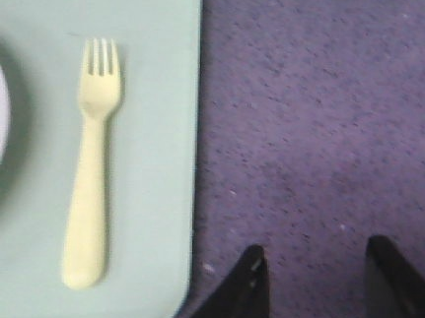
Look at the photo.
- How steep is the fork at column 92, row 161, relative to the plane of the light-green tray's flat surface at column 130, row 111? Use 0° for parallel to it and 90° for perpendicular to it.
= 1°
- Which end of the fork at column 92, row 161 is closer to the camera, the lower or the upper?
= the lower end
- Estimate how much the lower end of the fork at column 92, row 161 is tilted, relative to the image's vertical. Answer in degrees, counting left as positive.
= 6
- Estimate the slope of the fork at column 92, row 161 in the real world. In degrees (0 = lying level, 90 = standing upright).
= 0°
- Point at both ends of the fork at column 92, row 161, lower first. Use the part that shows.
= column 79, row 289 and column 105, row 39
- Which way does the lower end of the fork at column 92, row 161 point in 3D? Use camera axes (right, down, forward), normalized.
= (0.00, 0.93, -0.36)
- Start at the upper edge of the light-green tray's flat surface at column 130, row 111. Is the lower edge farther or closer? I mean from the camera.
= closer
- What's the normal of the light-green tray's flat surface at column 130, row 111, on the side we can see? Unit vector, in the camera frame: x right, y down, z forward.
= (-0.02, -0.35, -0.94)
